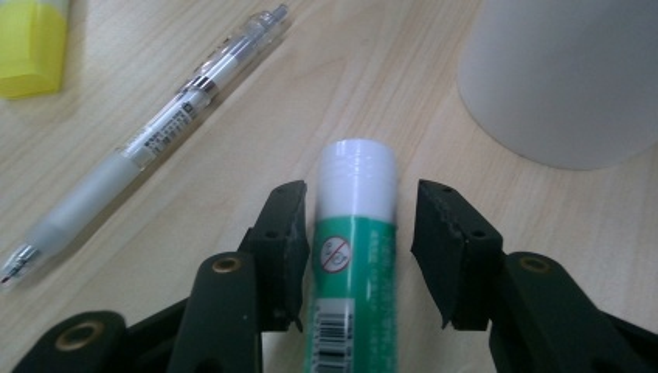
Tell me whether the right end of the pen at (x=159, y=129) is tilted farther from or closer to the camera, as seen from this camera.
Farther from the camera.
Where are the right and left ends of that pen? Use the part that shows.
(x=285, y=5) and (x=1, y=284)
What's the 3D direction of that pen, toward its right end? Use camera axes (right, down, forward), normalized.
x=0.54, y=-0.77, z=0.35
